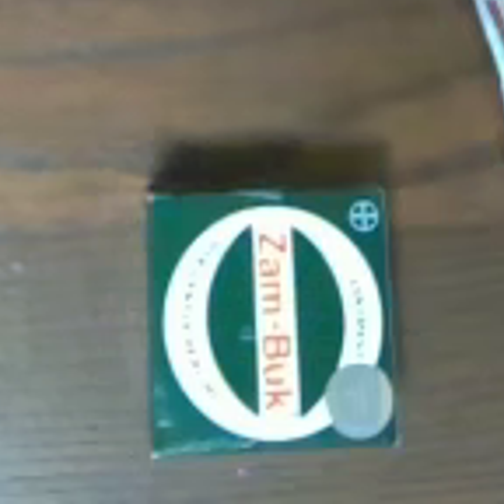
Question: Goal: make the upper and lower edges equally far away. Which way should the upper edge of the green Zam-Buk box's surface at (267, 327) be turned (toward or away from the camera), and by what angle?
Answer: turn it 5 degrees away from the camera

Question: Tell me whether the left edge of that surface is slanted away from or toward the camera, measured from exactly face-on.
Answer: toward

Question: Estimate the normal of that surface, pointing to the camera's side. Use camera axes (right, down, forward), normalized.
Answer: x=0.14, y=0.03, z=-0.99

